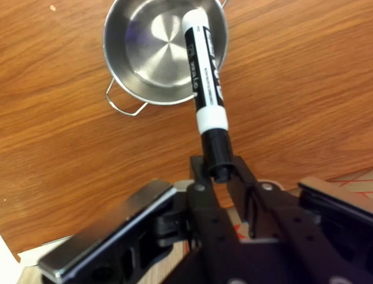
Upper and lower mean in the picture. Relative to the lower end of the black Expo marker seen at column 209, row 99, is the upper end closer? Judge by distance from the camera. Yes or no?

no

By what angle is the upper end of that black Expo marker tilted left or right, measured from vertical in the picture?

left by 9°

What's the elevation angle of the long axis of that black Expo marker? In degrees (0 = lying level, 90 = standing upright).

40°

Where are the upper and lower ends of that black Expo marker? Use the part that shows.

column 194, row 9 and column 223, row 182

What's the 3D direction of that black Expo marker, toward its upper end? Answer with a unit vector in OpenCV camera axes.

[-0.12, -0.93, 0.36]

